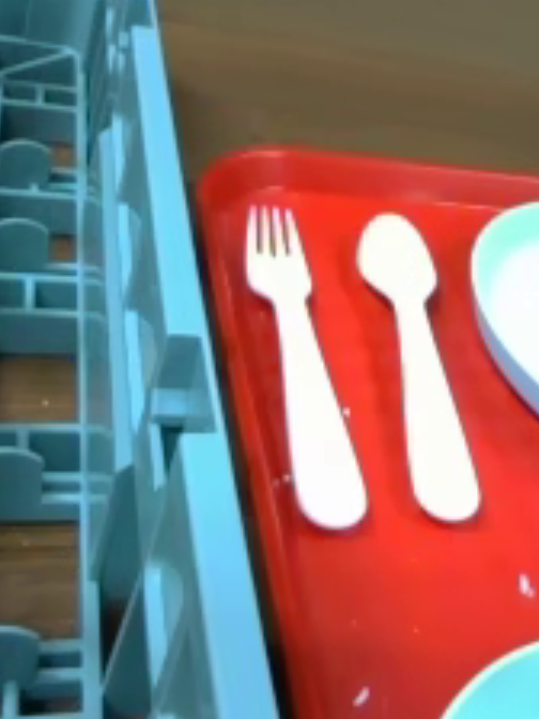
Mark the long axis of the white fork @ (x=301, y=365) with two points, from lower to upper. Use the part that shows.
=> (x=339, y=529) and (x=264, y=207)
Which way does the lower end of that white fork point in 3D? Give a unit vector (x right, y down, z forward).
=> x=0.14, y=0.67, z=-0.73
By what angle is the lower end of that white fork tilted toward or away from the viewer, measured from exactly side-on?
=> toward the viewer by 47 deg
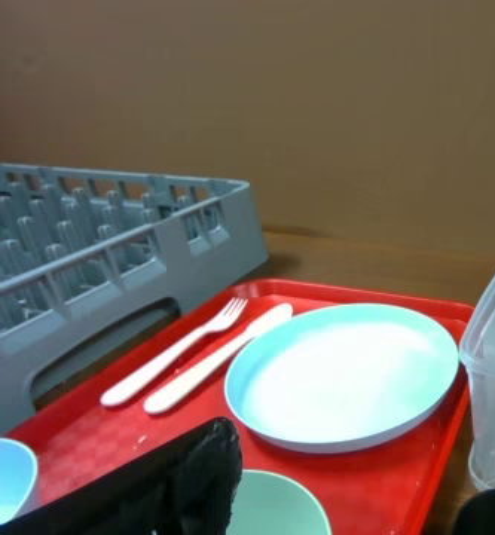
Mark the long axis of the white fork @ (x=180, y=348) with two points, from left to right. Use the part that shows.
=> (x=102, y=404) and (x=246, y=301)
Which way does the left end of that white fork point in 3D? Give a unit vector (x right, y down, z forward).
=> x=-0.60, y=0.42, z=-0.68
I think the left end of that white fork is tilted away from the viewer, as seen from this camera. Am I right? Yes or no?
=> no
